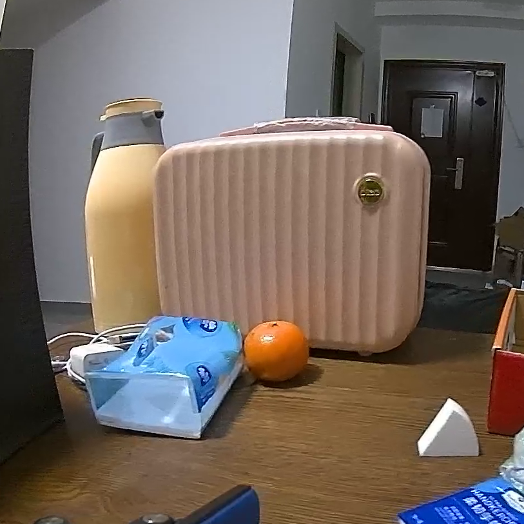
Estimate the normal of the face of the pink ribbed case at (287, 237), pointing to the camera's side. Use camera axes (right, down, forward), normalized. x=-0.40, y=0.17, z=-0.90
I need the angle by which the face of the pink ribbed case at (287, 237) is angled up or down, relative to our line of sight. down by 8 degrees
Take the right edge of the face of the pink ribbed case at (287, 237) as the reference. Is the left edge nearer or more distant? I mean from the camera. more distant
